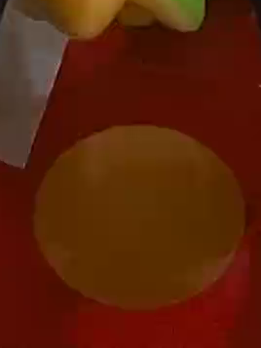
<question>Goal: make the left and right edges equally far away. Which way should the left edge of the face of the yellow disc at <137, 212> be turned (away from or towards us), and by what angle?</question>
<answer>turn it towards us by 4 degrees</answer>
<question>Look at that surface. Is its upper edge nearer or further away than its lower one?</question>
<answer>nearer</answer>
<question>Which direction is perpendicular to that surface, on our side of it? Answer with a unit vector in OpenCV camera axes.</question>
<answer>(-0.08, 0.15, -0.99)</answer>
